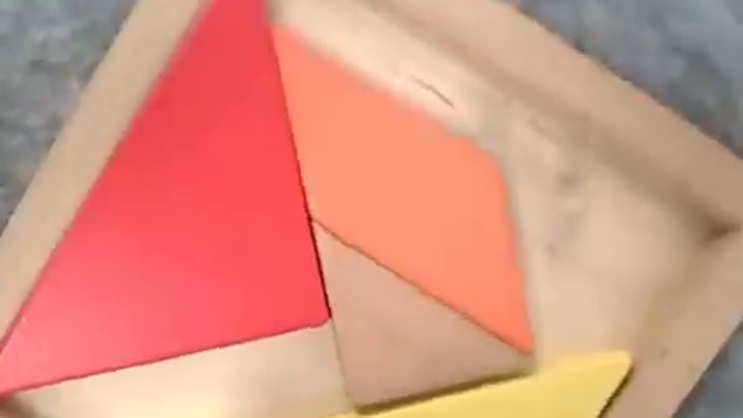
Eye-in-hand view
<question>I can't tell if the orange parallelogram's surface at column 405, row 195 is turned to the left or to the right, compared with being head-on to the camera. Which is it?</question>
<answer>Right.</answer>
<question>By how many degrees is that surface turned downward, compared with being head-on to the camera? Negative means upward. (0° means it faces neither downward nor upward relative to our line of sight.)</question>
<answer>-4</answer>
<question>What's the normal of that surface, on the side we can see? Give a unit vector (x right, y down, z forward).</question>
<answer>x=0.20, y=-0.05, z=-0.98</answer>
